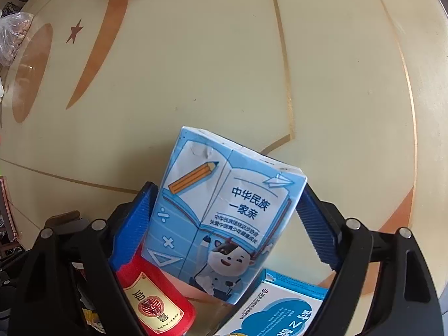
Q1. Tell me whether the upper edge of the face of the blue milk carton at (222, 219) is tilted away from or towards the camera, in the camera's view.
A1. Towards

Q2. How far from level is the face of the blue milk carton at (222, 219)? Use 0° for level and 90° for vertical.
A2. 2 degrees

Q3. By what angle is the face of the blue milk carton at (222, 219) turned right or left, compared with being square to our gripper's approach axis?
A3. 12 degrees left

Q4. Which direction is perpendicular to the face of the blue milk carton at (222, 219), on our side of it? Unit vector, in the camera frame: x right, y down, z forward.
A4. (-0.20, 0.12, -0.97)

